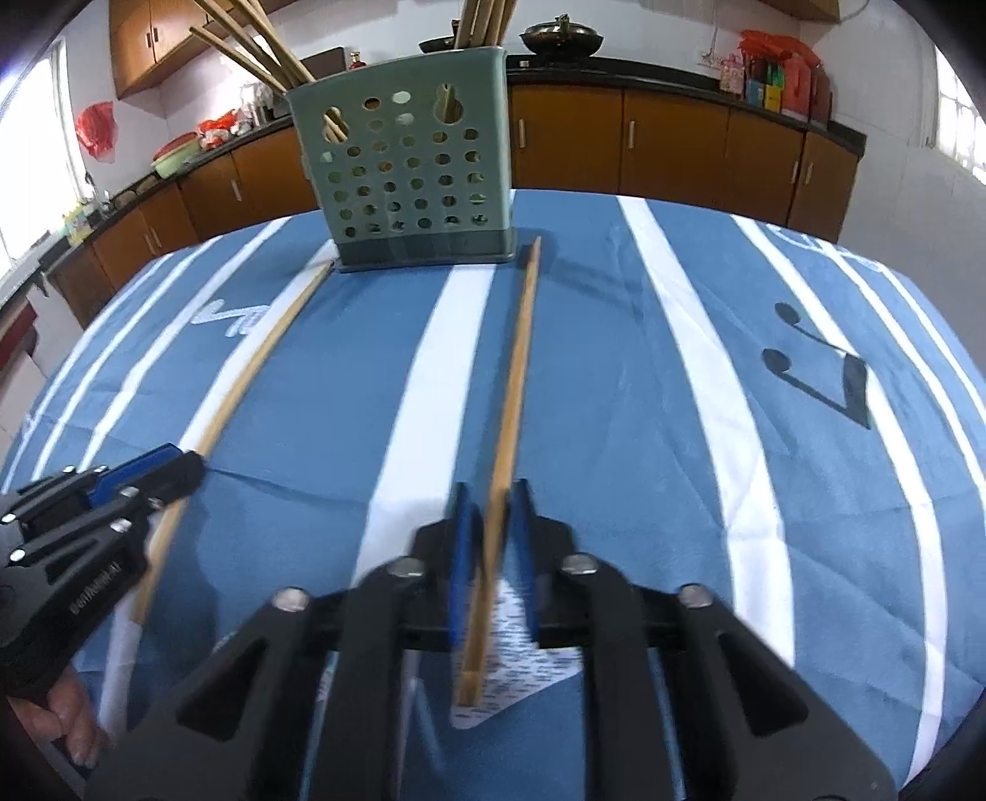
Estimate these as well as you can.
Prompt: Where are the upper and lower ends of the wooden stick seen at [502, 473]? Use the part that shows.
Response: [535, 236] and [464, 705]

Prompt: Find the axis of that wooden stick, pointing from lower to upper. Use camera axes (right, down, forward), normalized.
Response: x=0.14, y=-0.76, z=0.63

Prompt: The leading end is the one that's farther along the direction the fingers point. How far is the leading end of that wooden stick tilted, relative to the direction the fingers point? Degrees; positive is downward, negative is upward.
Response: -36

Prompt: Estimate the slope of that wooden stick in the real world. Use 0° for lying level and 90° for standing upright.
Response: 0 degrees

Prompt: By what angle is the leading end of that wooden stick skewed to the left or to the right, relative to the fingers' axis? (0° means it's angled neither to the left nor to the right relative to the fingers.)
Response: to the right by 10 degrees

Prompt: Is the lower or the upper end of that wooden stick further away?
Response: the upper end

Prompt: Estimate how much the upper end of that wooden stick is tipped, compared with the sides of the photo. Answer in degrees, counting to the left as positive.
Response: -9

